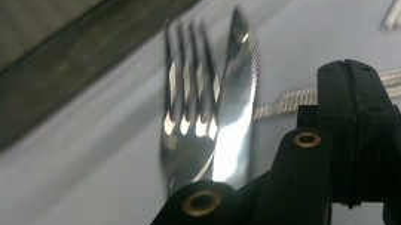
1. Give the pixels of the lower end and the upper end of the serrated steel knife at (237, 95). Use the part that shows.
(228, 187) and (246, 8)
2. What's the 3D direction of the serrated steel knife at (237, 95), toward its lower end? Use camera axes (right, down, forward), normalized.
[-0.11, 0.95, -0.28]
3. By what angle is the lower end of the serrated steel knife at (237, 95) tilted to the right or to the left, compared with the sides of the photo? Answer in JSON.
{"direction": "left", "degrees": 6}
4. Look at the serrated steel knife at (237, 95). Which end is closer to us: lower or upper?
lower
